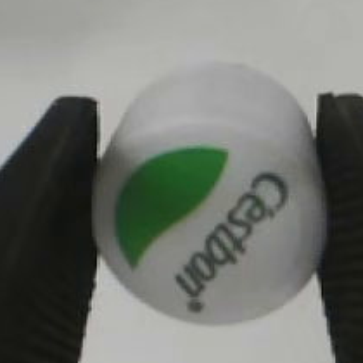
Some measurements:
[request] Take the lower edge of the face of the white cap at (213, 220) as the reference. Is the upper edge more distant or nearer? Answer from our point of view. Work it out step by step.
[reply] Normal (right, down, forward): [-0.10, 0.55, -0.83]
Result: Nearer.
